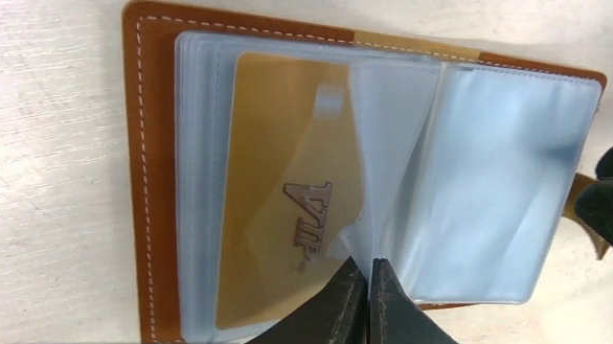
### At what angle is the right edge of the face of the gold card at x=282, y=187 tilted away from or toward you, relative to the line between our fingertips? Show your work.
Normal (right, down, forward): [0.20, 0.35, -0.92]
Line between the fingertips: [0.98, 0.00, -0.18]
Result: 21° away

